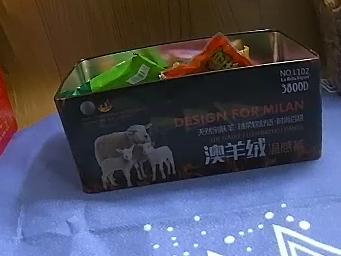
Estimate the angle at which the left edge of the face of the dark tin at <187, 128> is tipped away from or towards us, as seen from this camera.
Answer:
Towards us by 6 degrees
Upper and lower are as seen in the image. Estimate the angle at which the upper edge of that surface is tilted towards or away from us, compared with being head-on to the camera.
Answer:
Towards us by 24 degrees
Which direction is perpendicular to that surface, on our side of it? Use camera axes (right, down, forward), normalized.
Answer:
(0.06, 0.40, -0.91)
